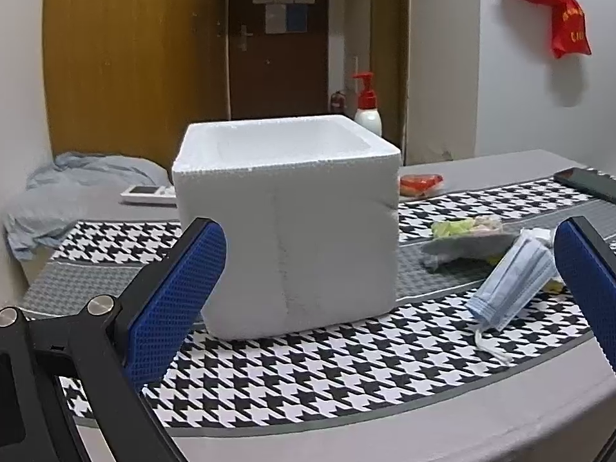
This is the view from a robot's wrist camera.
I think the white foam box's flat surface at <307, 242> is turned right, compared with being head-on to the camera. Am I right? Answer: yes
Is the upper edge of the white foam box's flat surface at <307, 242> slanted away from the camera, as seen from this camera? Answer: no
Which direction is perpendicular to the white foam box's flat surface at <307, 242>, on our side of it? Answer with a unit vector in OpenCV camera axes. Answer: [0.25, 0.44, -0.86]
